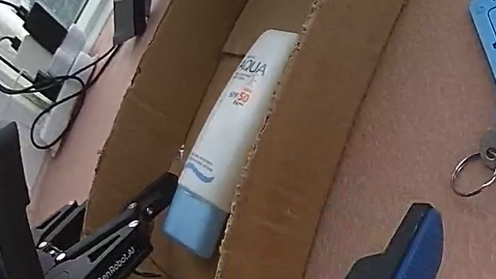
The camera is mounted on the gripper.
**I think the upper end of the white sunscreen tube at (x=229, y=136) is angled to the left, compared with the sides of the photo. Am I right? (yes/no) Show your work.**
Ends: upper (x=283, y=27); lower (x=186, y=249)
Result: no

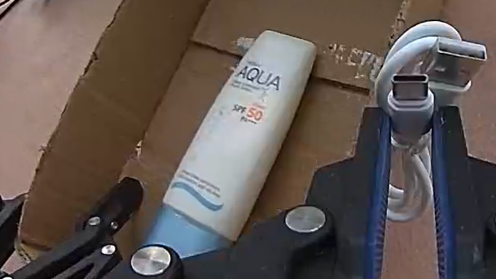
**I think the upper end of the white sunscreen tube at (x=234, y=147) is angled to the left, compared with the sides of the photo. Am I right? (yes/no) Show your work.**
Ends: upper (x=296, y=33); lower (x=177, y=262)
Result: no

